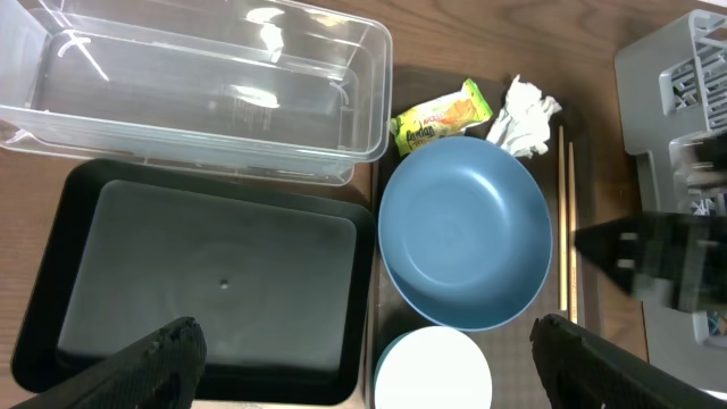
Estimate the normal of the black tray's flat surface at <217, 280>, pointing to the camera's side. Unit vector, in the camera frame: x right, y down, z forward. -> x=0.27, y=-0.17, z=-0.95
